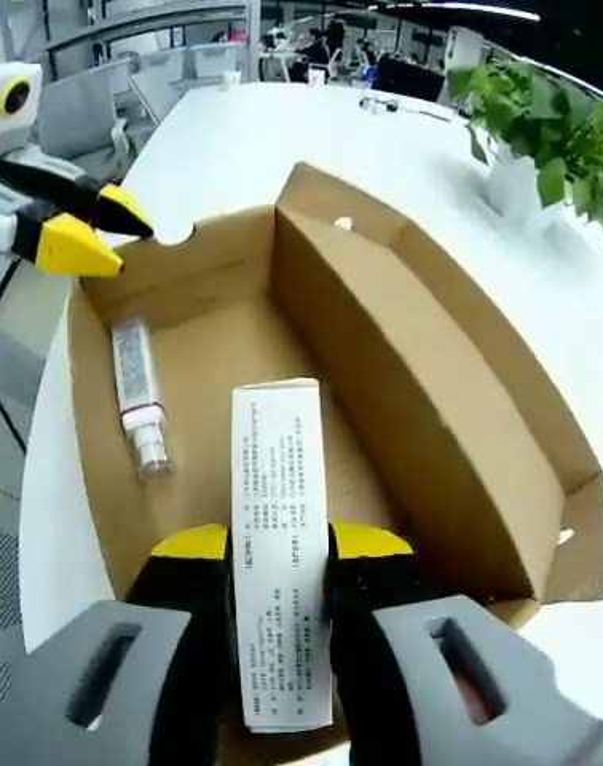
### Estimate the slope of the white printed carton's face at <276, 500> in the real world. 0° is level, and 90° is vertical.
8°

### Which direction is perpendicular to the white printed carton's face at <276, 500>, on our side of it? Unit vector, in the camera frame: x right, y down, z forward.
[0.05, -0.39, -0.92]

